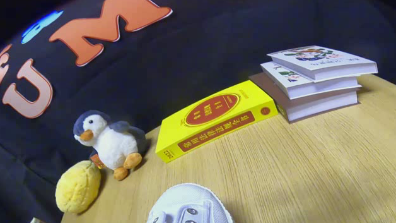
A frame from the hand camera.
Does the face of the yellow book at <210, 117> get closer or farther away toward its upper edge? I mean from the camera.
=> farther away
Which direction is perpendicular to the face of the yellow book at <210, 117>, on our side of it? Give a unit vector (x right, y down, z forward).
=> (-0.50, -0.78, -0.39)
